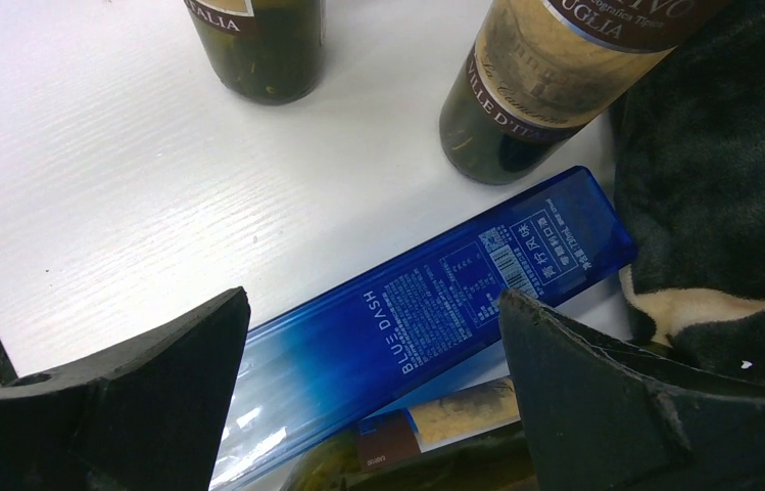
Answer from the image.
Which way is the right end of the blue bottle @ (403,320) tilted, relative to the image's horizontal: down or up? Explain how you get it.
Ends: right (605,194); left (193,451)
Result: up
